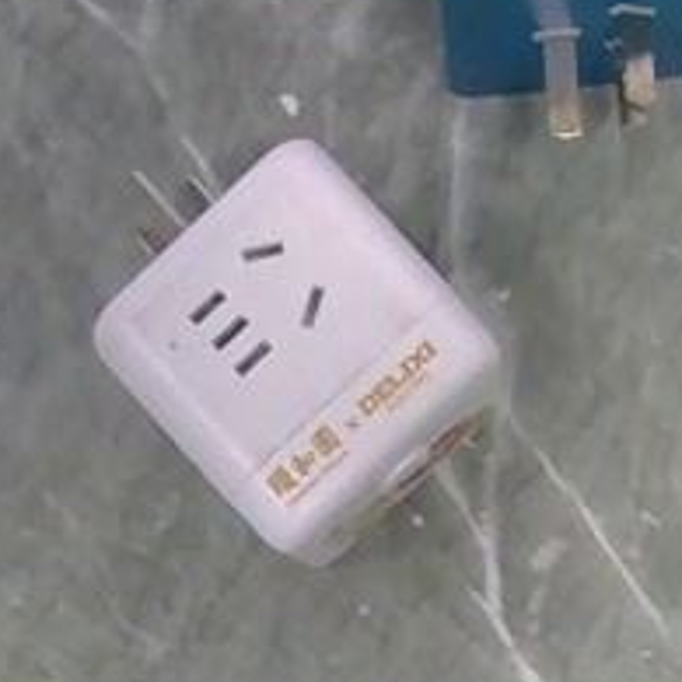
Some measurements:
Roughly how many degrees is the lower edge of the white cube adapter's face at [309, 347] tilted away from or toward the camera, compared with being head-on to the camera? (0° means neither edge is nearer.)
Toward the camera by 13°
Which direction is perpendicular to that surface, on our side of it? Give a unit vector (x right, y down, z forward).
(-0.11, -0.23, -0.97)
